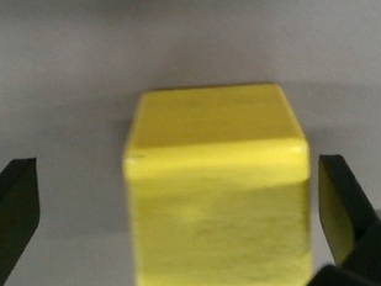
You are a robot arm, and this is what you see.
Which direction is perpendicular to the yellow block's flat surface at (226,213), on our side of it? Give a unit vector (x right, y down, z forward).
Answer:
(-0.02, 0.43, -0.90)
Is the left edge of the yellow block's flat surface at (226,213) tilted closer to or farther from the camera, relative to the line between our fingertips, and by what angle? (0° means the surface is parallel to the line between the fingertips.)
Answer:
1 degree closer.
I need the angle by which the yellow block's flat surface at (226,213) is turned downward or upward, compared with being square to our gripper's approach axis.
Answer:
1 degree down.
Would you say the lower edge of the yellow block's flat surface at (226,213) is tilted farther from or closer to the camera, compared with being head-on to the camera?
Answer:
Farther.
